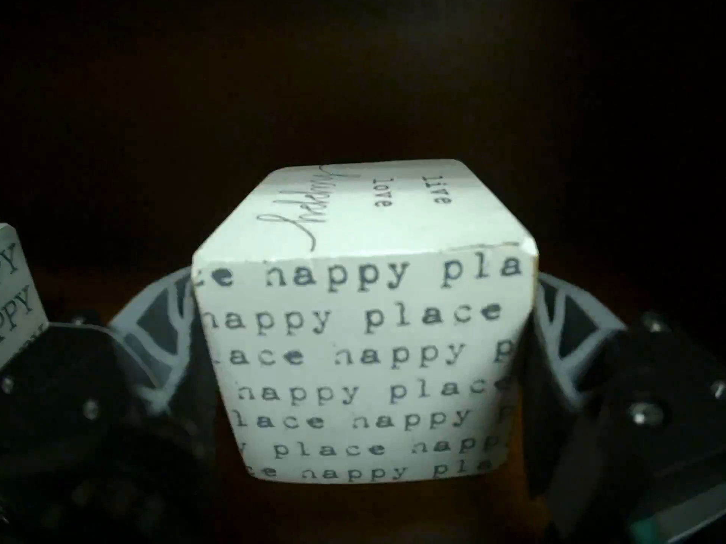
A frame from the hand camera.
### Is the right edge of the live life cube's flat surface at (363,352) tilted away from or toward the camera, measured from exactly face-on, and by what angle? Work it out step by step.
Normal (right, down, forward): x=-0.02, y=0.46, z=-0.89
Result: 1° toward.

